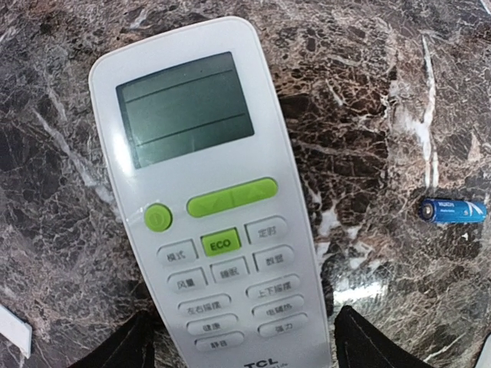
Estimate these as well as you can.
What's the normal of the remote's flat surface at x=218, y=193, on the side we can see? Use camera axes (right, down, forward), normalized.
x=0.09, y=0.09, z=-0.99
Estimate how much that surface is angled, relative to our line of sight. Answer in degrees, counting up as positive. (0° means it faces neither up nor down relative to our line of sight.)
-7
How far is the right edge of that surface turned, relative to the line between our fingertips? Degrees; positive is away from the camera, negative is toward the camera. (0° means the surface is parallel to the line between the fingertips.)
5
